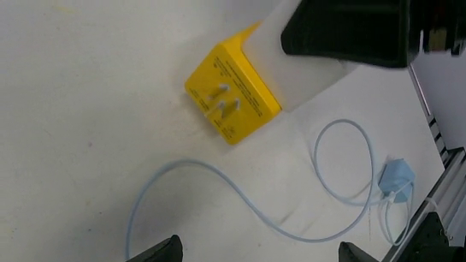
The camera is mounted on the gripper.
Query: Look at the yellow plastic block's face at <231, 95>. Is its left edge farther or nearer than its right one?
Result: Farther.
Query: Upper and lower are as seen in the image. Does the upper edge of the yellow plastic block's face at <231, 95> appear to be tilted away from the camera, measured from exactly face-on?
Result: No.
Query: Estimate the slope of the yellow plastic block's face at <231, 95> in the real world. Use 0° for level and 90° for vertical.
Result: 85°.
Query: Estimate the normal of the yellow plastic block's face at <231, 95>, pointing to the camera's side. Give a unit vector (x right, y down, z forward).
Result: (-0.60, 0.48, -0.64)
